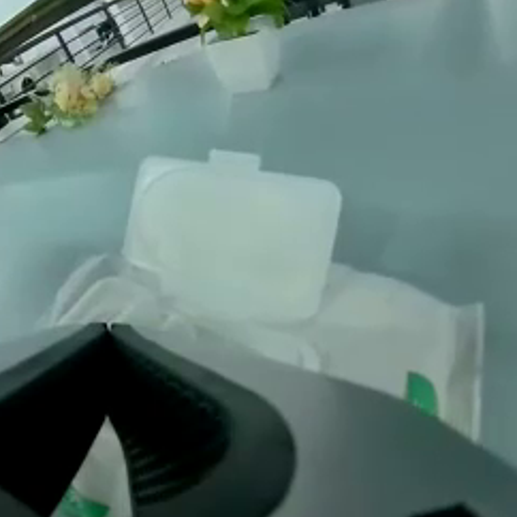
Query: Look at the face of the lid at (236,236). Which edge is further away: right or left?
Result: The left edge.
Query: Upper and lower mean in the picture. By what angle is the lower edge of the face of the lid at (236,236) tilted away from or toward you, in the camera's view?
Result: Away from me by 1 degree.
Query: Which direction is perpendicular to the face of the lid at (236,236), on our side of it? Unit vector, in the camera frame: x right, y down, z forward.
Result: [-0.13, 0.08, -0.99]
